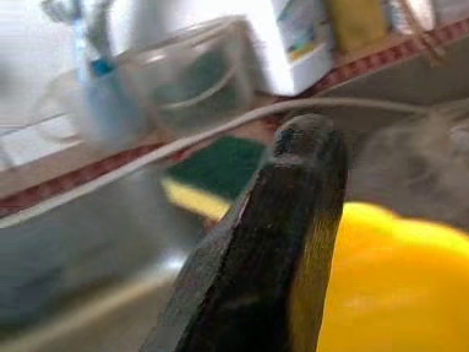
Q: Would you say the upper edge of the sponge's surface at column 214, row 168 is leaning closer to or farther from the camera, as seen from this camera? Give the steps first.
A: Normal (right, down, forward): [-0.34, -0.74, -0.58]
Result: Farther from the camera
